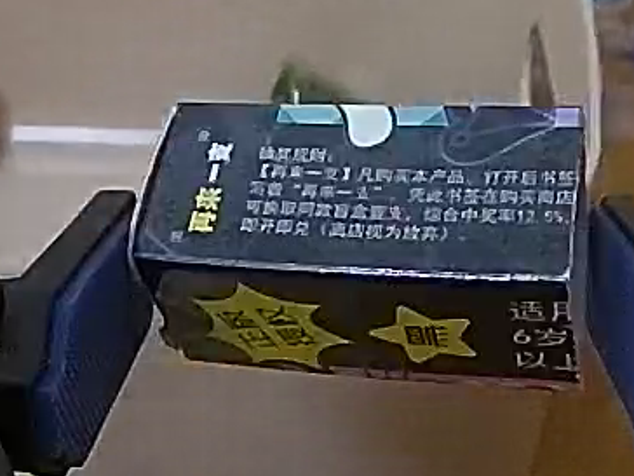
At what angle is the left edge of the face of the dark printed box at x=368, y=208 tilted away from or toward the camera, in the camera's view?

11 degrees away.

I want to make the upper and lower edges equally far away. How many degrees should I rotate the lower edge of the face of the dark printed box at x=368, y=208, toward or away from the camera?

Turn it 37 degrees away from the camera.

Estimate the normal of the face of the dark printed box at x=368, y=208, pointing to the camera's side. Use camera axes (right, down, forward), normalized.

x=-0.18, y=-0.58, z=-0.79

